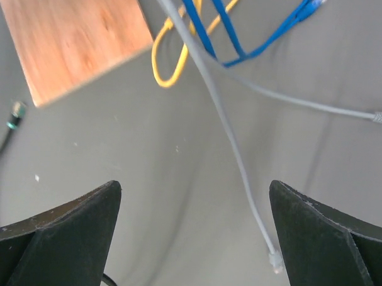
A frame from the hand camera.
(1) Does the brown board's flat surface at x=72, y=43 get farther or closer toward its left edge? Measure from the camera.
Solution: farther
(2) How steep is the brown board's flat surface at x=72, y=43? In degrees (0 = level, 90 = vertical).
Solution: 0°
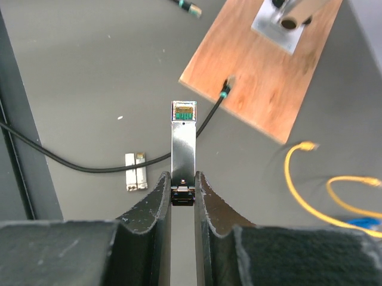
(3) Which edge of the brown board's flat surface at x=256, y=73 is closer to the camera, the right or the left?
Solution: the left edge
